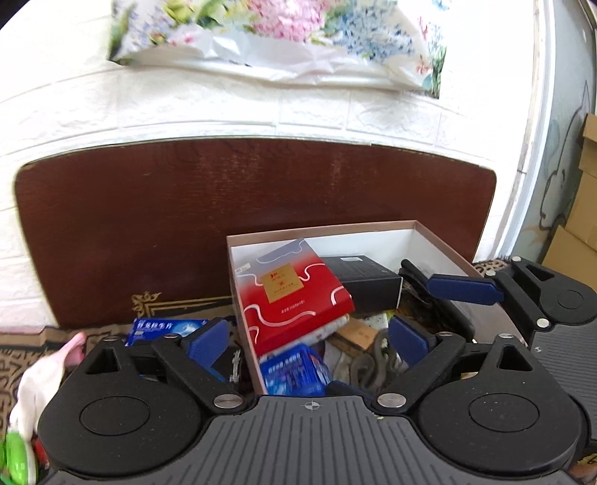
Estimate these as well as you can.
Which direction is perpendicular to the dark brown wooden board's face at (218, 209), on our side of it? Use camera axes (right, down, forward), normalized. x=0.33, y=0.44, z=-0.83
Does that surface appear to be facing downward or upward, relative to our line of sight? downward
